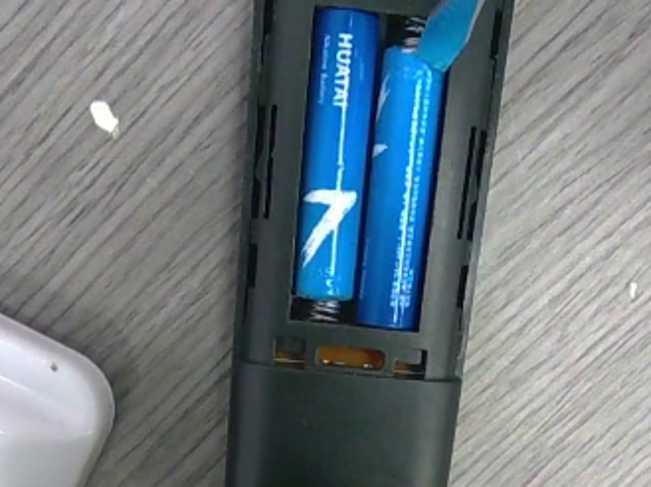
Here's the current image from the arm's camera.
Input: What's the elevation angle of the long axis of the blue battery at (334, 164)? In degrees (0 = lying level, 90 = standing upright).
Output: 4°.
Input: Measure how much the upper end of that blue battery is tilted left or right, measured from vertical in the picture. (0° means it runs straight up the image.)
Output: Right by 6°.
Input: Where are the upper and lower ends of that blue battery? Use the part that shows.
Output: (349, 11) and (320, 300)
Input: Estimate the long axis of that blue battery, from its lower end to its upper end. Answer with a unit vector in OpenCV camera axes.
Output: x=0.11, y=-0.99, z=0.06
